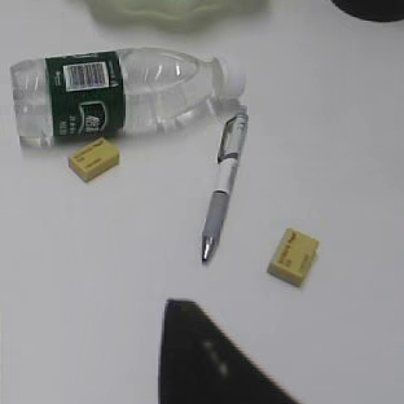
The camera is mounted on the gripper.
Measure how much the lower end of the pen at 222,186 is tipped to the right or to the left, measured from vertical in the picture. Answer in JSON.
{"direction": "left", "degrees": 12}
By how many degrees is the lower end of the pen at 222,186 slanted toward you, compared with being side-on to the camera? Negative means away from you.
41
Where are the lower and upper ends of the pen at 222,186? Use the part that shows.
206,263 and 240,108
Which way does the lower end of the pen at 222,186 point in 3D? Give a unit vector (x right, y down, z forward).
(-0.18, 0.76, -0.62)
